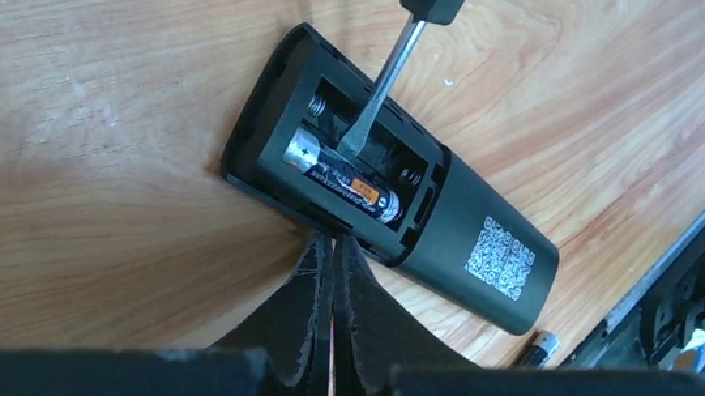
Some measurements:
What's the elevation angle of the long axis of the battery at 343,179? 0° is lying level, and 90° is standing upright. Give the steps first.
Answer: Ends: left 288,143; right 398,215
Axis, right to left (right, down, forward): x=-0.64, y=-0.41, z=-0.65
Up: x=0.69, y=0.20, z=-0.69
Result: 5°
